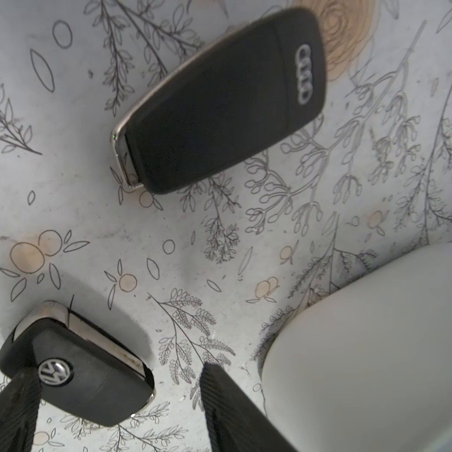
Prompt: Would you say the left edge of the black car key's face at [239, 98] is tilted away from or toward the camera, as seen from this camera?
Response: toward

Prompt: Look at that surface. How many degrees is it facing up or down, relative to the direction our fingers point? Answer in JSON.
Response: {"direction": "up", "degrees": 2}

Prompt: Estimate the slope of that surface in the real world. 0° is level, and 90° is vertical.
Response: 4°

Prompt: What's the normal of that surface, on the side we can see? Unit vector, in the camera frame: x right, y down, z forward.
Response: x=0.55, y=0.40, z=-0.74

